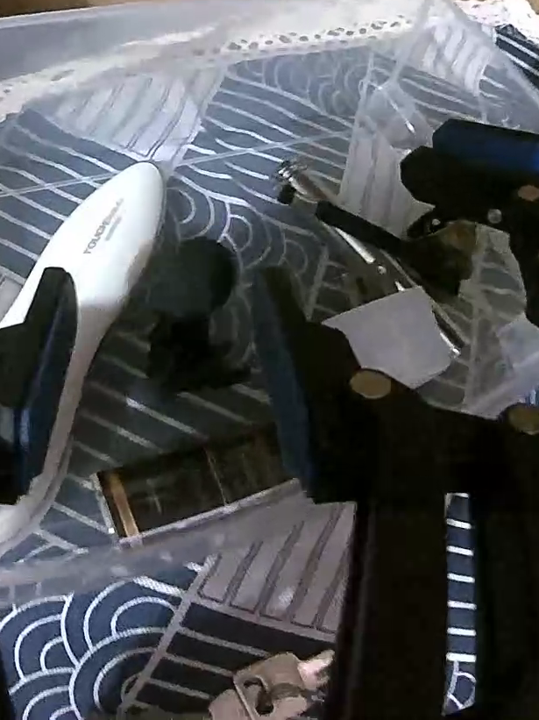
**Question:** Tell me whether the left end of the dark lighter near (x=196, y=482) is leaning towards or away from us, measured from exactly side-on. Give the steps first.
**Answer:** Ends: left (x=107, y=510); right (x=282, y=449)
Axis, right to left (right, down, forward): (-0.86, 0.32, -0.39)
Result: towards us

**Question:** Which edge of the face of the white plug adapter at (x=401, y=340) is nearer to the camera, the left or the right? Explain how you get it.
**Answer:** Normal (right, down, forward): (0.16, -0.31, -0.94)
Result: the left edge

